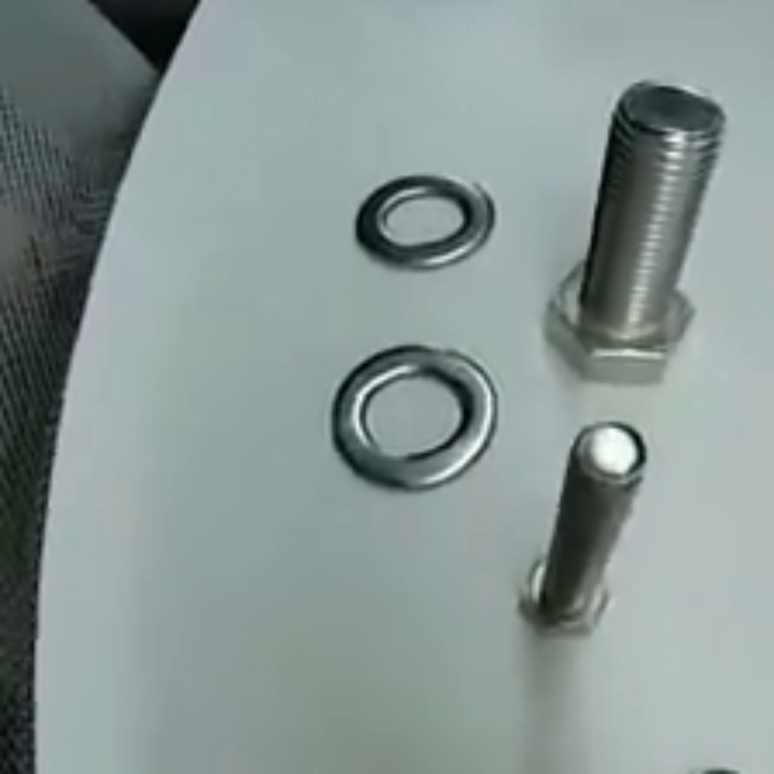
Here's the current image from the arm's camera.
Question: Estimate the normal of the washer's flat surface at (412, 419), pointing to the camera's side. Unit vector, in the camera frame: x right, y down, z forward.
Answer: x=-0.12, y=-0.56, z=-0.82

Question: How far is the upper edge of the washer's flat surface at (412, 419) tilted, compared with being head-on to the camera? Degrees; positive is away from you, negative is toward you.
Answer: 32

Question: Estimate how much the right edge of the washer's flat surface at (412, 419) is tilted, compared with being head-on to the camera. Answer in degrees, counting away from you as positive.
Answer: -6

